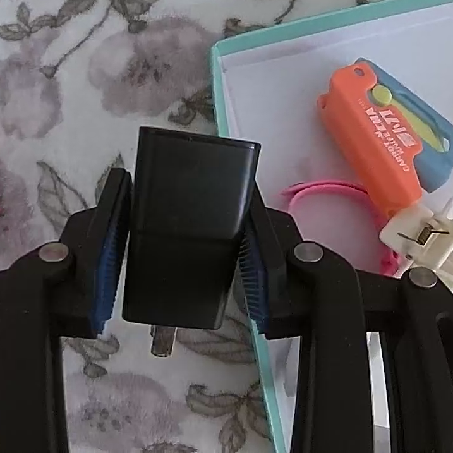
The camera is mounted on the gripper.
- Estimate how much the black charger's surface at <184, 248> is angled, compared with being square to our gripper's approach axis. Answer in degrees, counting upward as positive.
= 17
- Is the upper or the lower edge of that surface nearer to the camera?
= Upper.
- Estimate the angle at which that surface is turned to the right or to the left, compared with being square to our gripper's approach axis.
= Left by 3 degrees.
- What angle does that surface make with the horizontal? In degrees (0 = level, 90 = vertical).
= 21 degrees.
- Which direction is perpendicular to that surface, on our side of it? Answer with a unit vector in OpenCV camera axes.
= x=0.08, y=0.33, z=-0.94
